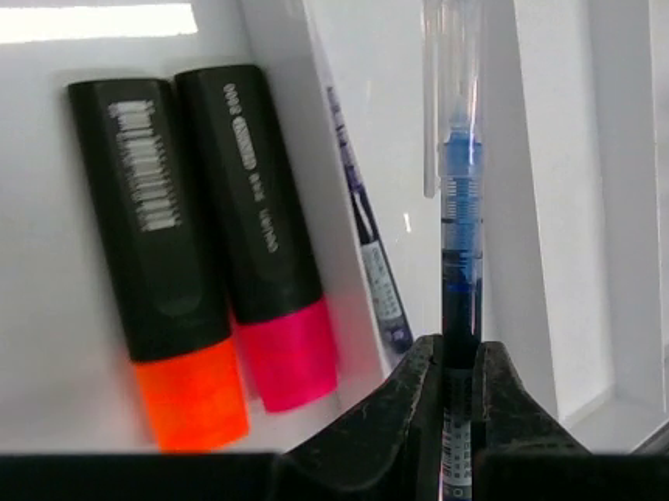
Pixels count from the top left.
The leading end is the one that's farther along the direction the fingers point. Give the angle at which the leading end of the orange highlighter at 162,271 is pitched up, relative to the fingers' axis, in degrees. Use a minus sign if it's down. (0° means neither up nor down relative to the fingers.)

56

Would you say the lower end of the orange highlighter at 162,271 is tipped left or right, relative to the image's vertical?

Right

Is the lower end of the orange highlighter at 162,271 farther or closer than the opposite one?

Farther

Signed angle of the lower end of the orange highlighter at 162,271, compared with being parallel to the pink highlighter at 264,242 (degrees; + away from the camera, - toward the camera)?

0

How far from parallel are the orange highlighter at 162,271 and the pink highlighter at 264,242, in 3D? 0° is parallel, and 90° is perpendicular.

0 deg

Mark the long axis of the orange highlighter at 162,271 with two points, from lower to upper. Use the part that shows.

210,451 and 111,78

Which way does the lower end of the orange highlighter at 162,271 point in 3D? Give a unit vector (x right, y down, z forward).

[0.16, 0.97, 0.20]

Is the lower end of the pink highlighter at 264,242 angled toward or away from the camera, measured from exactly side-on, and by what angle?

Away from the camera by 11 deg

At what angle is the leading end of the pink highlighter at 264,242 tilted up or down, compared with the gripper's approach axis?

Up by 56 deg

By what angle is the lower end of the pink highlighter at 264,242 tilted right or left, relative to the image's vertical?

Right by 12 deg

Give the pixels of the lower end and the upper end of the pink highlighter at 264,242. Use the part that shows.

301,407 and 226,65

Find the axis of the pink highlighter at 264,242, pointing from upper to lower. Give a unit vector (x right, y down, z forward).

[0.17, 0.96, 0.20]

